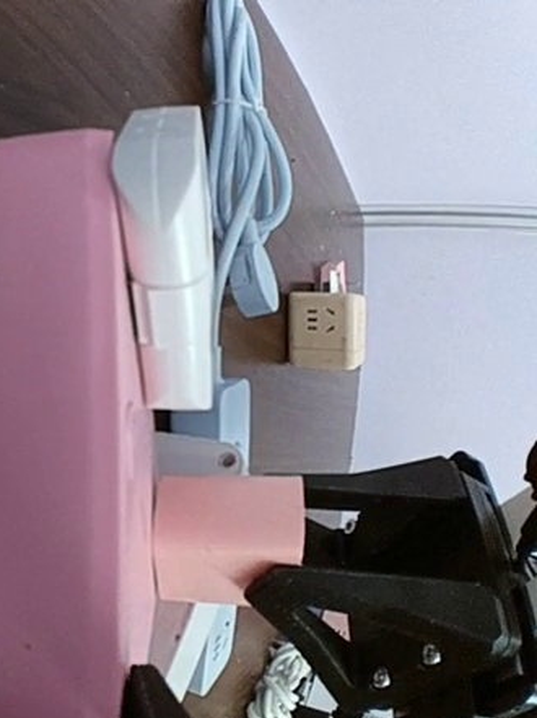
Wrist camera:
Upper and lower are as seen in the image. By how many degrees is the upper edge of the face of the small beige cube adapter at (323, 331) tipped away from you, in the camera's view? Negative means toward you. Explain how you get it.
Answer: Normal (right, down, forward): x=-0.29, y=0.10, z=-0.95
Result: -3
